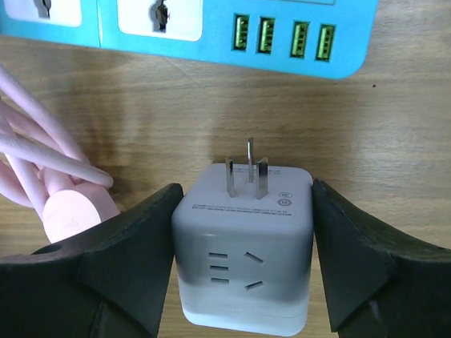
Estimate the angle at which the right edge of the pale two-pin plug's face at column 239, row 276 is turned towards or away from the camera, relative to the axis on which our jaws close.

Towards the camera by 7 degrees

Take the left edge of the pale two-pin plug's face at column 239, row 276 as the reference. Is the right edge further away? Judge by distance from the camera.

No

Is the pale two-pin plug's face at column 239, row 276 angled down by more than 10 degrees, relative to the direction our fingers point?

No

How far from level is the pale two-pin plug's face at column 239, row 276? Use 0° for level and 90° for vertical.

2 degrees

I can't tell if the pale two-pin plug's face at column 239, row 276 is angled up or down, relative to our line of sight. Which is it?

Down

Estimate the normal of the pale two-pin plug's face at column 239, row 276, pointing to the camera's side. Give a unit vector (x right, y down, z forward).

x=-0.21, y=0.41, z=-0.89

